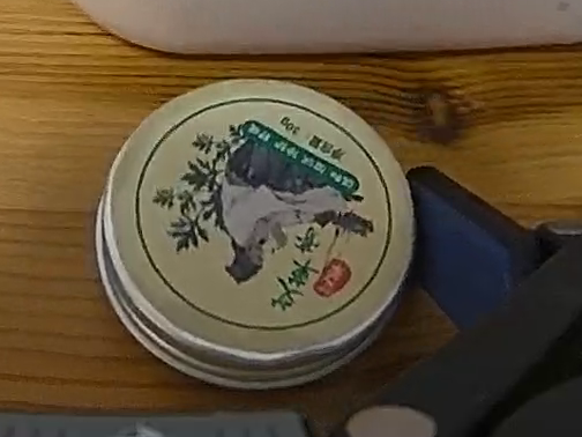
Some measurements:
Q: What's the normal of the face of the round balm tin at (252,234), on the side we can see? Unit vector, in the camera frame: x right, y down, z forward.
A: [0.11, -0.31, -0.94]
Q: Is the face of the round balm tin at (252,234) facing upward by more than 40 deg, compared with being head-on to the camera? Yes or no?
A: no
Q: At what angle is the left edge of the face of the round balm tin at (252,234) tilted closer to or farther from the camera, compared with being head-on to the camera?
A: closer to the camera by 4 deg
